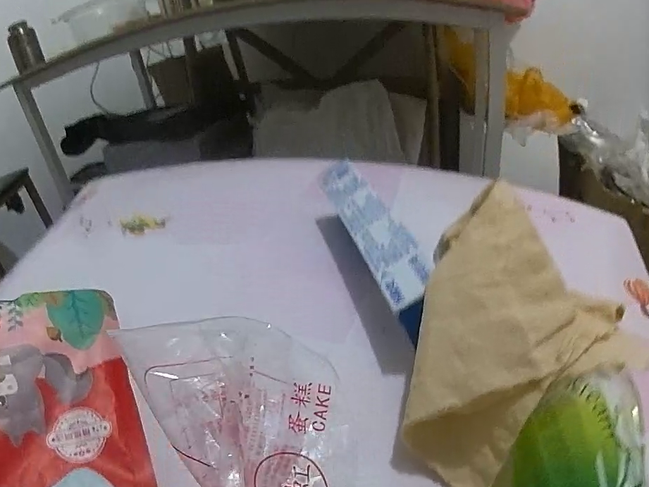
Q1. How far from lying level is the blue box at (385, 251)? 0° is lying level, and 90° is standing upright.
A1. 3°.

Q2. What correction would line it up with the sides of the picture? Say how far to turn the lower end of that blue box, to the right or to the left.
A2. Turn it 28° left.

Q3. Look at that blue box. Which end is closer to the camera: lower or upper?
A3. Lower.

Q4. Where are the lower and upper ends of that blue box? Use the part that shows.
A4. (429, 342) and (334, 163)

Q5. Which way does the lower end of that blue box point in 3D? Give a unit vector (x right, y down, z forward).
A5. x=0.17, y=0.51, z=-0.84

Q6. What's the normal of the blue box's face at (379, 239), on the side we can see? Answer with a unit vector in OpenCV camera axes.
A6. x=-0.57, y=-0.65, z=-0.50

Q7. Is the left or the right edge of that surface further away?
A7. Left.

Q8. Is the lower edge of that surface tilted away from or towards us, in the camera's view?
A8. Towards.

